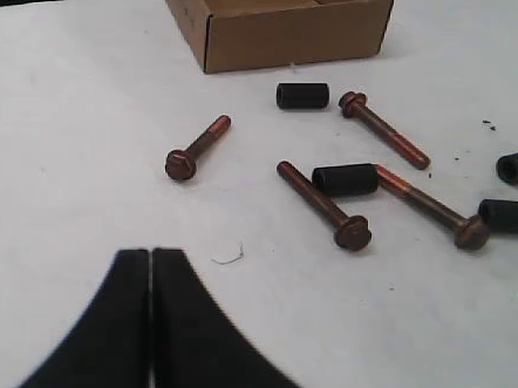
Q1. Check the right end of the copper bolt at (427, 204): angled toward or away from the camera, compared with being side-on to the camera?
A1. Toward.

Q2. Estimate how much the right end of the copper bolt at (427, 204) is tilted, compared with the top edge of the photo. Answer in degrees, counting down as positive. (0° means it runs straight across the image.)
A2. 33

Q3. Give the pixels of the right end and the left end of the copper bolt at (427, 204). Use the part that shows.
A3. (485, 242) and (373, 170)

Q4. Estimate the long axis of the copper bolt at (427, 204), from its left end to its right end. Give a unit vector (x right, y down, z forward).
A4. (0.62, 0.53, -0.57)

